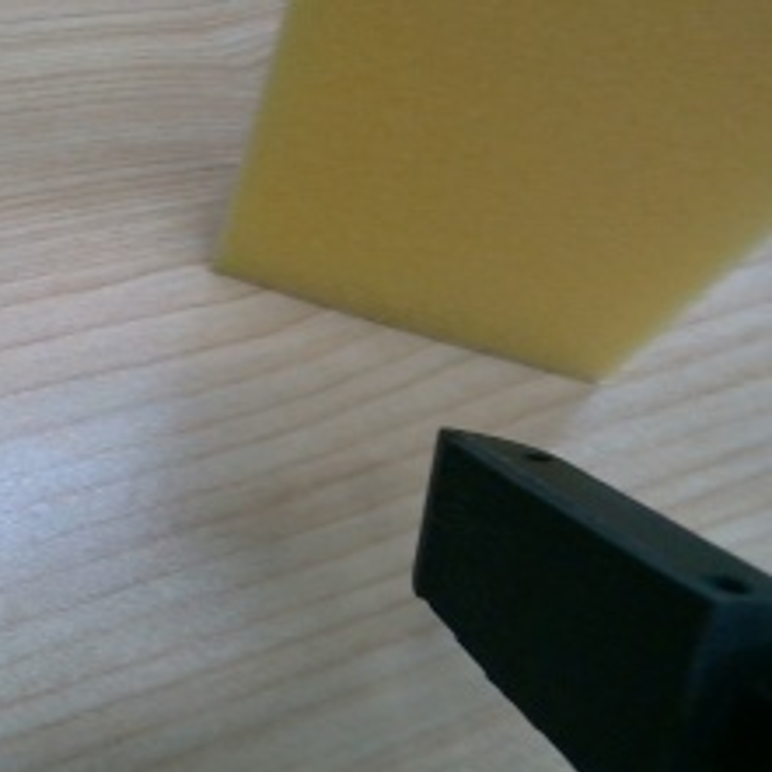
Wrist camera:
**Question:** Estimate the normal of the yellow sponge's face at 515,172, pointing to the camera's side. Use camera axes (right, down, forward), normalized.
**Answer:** [-0.11, 0.78, -0.61]

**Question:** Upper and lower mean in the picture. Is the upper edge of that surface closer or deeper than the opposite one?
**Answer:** Closer

